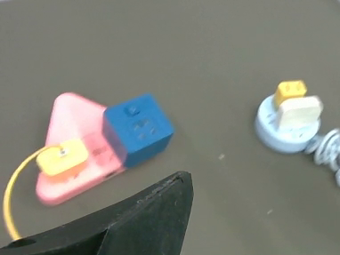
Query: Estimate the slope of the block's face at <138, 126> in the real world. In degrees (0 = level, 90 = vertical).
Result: 13°
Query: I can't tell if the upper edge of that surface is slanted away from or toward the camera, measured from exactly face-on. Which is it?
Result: Away
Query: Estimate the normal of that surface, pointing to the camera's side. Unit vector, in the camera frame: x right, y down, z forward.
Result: (0.18, -0.39, -0.90)
